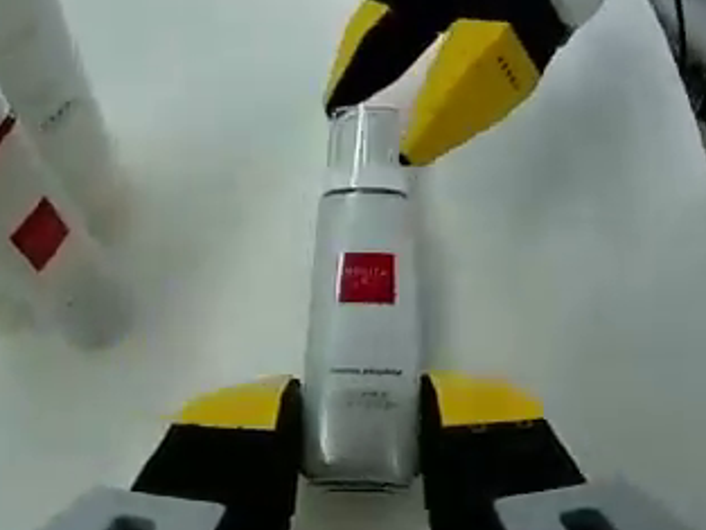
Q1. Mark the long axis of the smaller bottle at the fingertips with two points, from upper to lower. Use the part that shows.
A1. 359,107 and 364,487

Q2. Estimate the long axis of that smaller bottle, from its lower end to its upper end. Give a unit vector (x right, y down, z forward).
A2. (0.00, -0.86, 0.51)

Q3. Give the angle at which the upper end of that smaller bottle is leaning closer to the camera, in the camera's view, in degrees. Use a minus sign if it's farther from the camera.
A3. -32

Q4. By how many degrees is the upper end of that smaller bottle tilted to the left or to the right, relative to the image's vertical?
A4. To the left by 1°.

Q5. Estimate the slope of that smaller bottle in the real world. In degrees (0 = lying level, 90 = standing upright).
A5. 2°.

